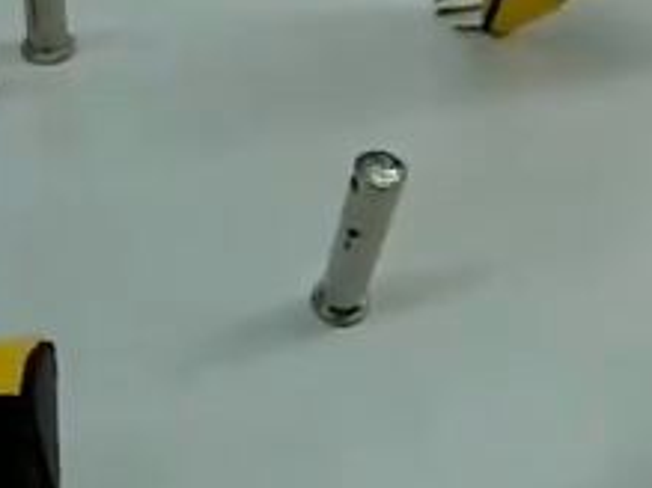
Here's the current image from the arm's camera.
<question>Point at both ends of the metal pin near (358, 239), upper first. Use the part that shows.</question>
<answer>(385, 152) and (331, 325)</answer>
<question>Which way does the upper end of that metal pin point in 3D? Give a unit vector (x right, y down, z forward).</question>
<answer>(0.16, -0.62, -0.76)</answer>
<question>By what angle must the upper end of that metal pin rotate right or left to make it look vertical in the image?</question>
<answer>Turn it left by 17 deg</answer>
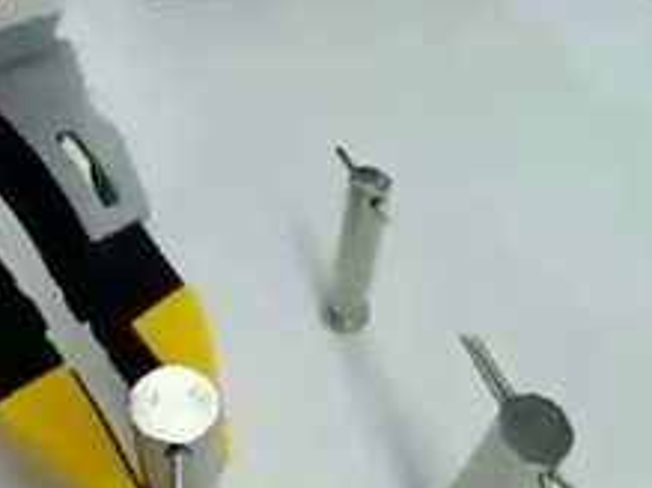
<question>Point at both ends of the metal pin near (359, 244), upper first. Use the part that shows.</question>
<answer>(375, 156) and (341, 332)</answer>
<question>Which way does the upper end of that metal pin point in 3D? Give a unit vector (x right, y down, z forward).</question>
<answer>(0.11, -0.76, -0.64)</answer>
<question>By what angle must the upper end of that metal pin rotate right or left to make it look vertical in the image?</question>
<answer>Turn it left by 11 deg</answer>
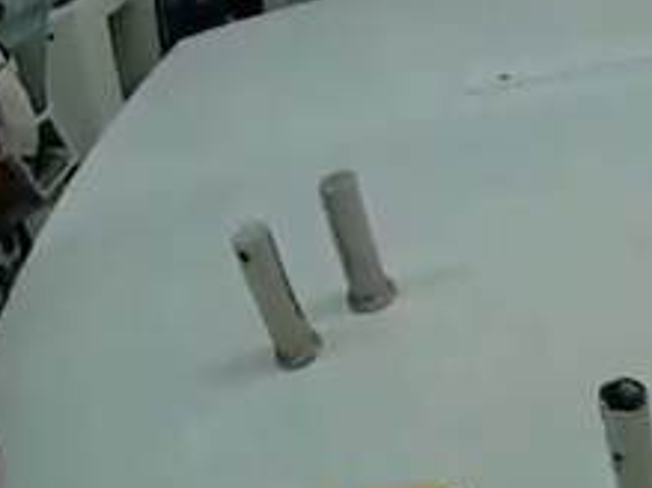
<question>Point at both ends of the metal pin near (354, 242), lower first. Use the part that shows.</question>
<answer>(377, 310) and (335, 172)</answer>
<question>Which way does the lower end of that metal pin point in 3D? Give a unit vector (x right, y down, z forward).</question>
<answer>(0.30, 0.83, 0.46)</answer>
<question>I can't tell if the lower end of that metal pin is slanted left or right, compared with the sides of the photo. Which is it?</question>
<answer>Right</answer>
